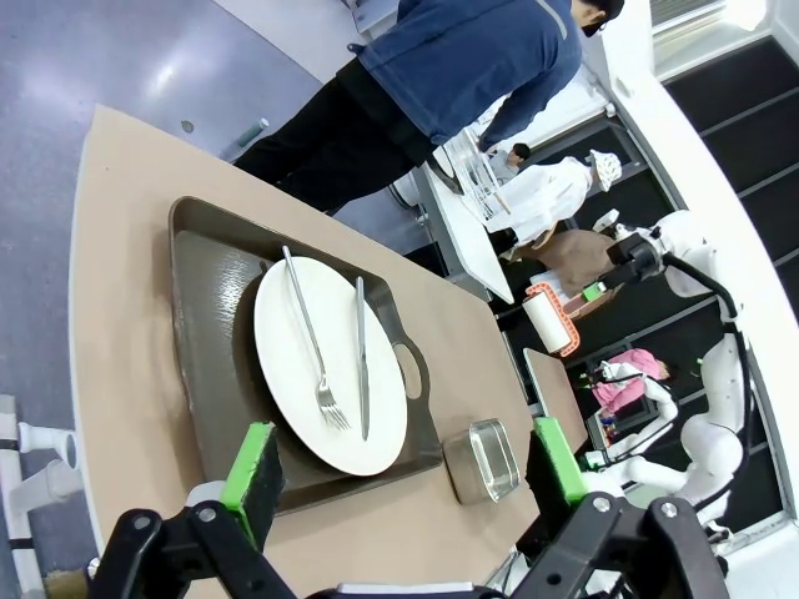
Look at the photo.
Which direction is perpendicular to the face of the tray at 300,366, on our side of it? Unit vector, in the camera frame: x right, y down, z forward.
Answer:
(0.79, -0.43, -0.43)
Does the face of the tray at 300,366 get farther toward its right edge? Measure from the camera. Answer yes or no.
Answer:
yes
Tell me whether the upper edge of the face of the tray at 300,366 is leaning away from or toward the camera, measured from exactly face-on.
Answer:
away from the camera
